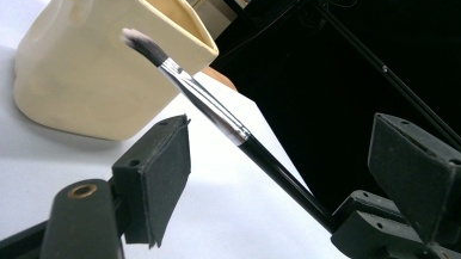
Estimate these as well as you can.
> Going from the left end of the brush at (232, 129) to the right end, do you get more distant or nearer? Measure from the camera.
More distant
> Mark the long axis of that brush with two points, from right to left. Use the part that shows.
(336, 228) and (126, 26)
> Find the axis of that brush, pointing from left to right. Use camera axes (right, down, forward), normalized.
[0.69, 0.66, 0.32]
